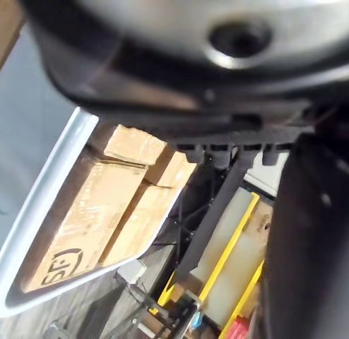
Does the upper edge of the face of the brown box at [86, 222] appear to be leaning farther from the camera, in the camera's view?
no
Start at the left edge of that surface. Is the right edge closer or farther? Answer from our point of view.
farther
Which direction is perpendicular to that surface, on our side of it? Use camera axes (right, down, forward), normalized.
(0.74, 0.46, -0.49)
